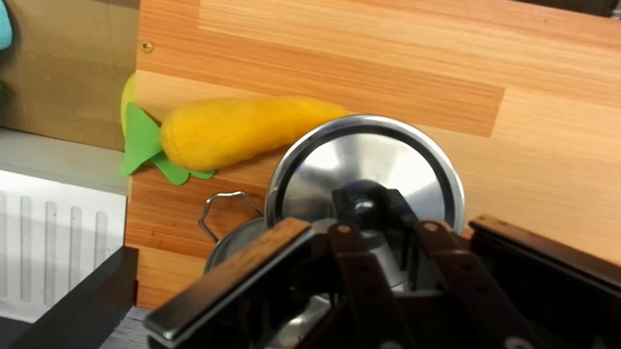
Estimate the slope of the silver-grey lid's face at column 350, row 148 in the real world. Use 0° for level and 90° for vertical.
6°.
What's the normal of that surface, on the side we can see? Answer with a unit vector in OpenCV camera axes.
[-0.01, 0.12, -0.99]
